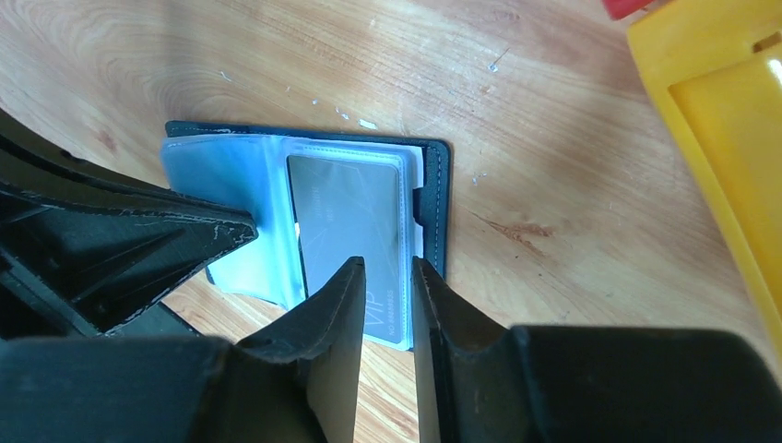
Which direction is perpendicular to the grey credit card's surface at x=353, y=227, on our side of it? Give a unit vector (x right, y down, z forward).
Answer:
(-0.44, 0.36, -0.82)
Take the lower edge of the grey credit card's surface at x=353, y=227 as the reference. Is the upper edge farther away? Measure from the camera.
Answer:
no
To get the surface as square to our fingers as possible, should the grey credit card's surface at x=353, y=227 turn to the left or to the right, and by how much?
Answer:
turn it 29° to the right
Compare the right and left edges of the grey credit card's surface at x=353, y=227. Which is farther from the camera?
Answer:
the left edge
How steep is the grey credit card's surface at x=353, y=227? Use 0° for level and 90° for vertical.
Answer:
1°
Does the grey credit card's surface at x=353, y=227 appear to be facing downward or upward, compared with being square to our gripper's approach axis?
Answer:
upward
